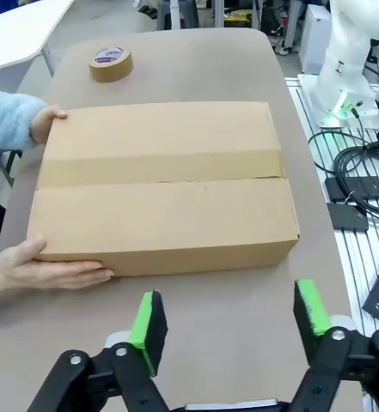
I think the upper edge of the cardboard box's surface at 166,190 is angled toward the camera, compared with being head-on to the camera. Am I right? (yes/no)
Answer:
No
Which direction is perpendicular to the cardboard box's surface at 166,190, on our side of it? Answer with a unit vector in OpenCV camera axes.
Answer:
x=-0.01, y=-0.48, z=-0.88
